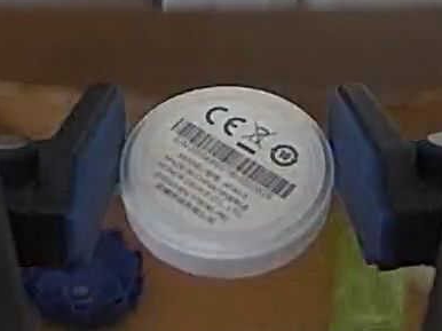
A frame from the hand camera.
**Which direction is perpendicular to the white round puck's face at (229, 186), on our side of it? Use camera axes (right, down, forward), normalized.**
(-0.05, -0.49, -0.87)

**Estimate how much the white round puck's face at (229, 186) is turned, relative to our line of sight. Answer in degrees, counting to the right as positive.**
-3

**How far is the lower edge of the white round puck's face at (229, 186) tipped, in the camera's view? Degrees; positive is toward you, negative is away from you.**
28

